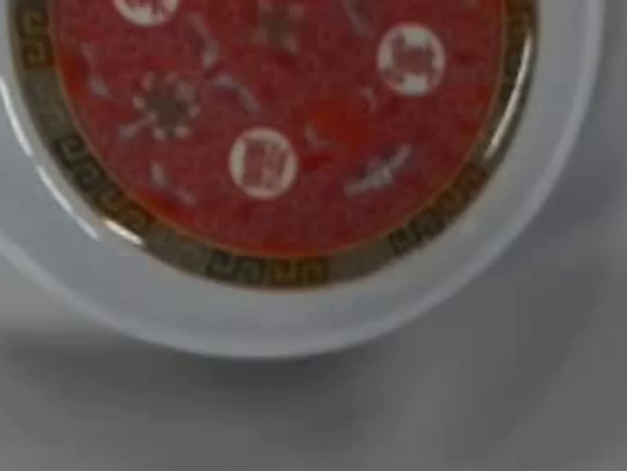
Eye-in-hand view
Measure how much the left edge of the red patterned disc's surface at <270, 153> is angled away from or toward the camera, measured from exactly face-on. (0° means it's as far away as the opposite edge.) 19 degrees away
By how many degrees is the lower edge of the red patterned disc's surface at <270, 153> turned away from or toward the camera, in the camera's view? 16 degrees toward
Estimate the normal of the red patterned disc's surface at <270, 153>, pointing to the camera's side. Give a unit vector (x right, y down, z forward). (-0.29, -0.21, -0.93)
